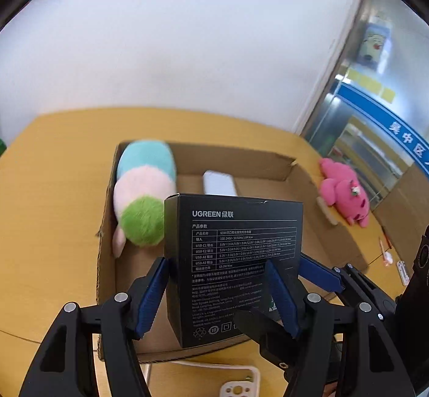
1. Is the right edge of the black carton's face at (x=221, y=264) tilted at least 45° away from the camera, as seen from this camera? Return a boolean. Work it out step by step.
Normal (right, down, forward): [0.42, 0.00, -0.91]
Result: False
